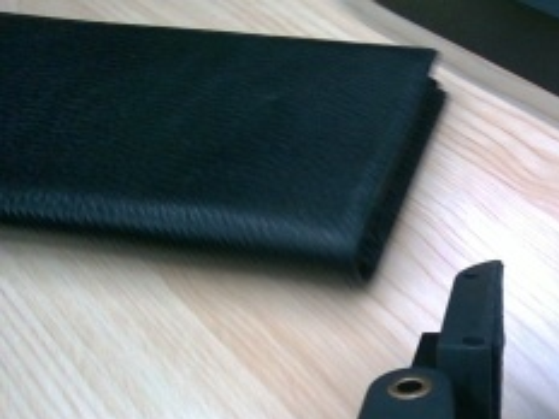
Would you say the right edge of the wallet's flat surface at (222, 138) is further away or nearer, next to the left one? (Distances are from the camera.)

nearer

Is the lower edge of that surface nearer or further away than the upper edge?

nearer

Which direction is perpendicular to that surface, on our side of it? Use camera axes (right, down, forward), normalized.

(-0.33, -0.66, -0.67)

